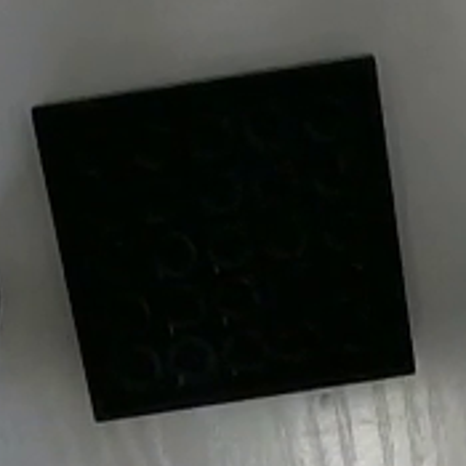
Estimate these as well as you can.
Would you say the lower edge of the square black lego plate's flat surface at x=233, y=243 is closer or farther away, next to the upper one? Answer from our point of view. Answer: farther away
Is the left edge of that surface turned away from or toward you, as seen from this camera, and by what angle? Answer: away by 1°
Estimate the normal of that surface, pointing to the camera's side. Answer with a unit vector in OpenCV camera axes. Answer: [-0.02, 0.29, -0.96]
